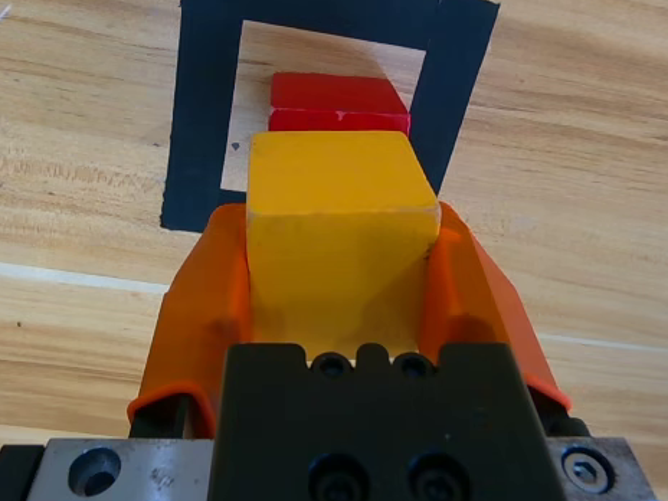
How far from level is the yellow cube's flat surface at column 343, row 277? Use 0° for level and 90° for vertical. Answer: 2°.
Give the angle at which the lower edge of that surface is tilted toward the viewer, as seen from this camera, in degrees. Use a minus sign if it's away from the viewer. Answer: -36
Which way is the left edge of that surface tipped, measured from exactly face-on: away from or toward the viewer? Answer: Toward.
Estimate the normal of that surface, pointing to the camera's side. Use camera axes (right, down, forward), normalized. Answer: x=0.11, y=0.54, z=-0.83
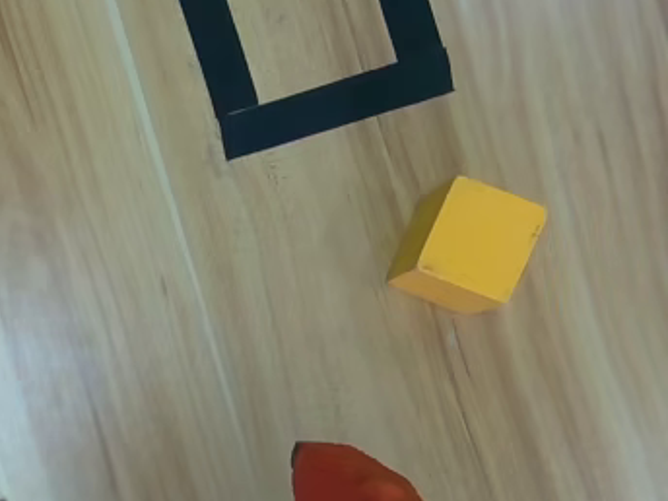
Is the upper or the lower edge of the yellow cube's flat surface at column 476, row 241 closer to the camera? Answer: Lower.
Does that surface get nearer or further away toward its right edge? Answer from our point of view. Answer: Further away.
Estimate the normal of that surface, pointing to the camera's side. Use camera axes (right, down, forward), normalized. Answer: x=0.23, y=-0.19, z=-0.96
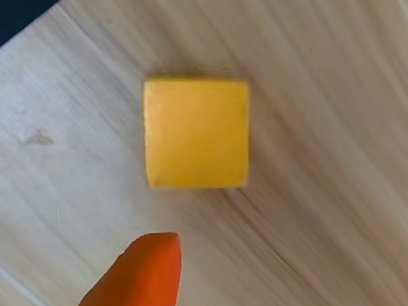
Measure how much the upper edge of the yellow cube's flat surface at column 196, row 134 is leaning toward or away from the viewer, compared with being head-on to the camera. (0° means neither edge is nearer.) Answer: 8° toward.
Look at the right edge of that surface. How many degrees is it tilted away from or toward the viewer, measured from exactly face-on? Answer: 2° away.
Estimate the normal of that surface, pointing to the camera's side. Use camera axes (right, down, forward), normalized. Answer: x=0.05, y=0.17, z=-0.98
